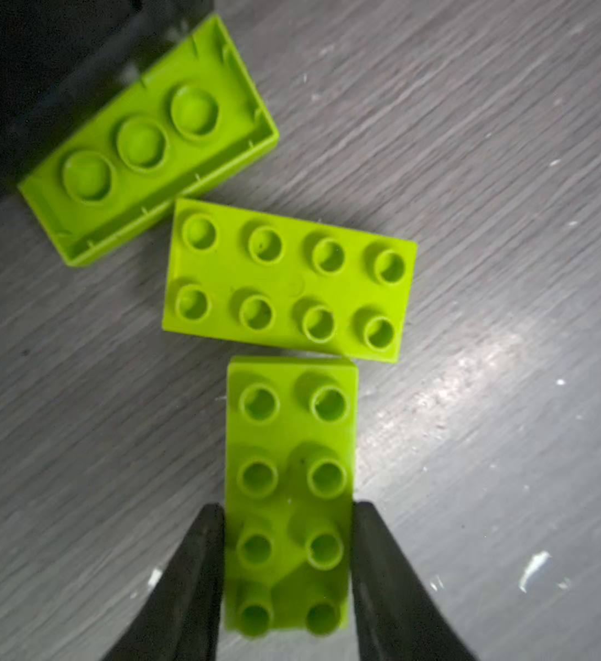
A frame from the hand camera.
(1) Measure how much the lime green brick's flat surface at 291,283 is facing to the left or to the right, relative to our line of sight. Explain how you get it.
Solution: Normal (right, down, forward): x=0.15, y=0.12, z=-0.98
Result: Right by 7°
